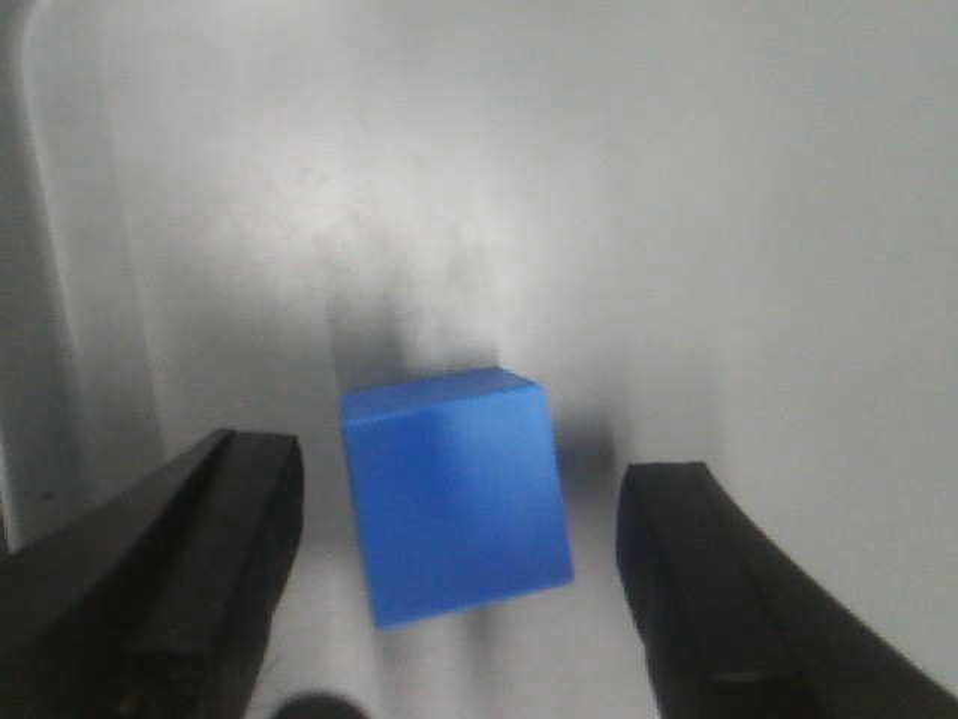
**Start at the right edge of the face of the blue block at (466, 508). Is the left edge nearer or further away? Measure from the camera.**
Nearer

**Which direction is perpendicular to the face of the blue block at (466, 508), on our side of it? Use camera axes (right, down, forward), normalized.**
[0.23, 0.04, -0.97]

